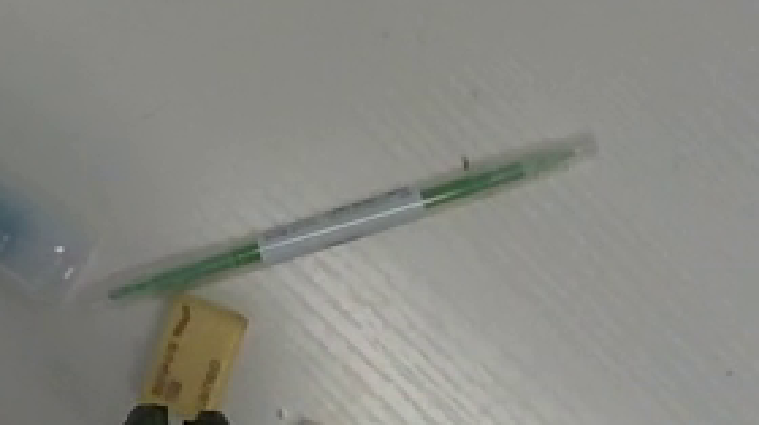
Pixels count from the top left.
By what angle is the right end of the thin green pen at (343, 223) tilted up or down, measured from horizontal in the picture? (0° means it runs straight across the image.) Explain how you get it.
Ends: right (594, 144); left (107, 298)
Result: 18 degrees up

